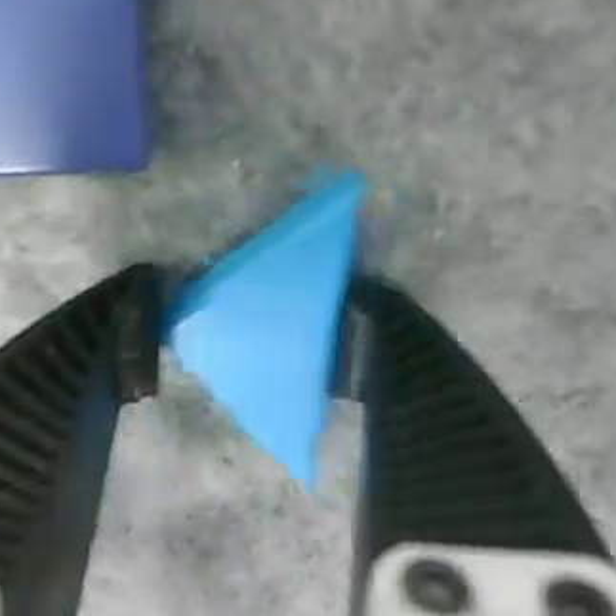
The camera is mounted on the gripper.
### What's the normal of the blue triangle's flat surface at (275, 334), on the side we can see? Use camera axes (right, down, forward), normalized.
(0.02, 0.44, -0.90)

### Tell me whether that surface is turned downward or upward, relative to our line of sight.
down

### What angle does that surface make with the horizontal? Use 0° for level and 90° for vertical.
4°

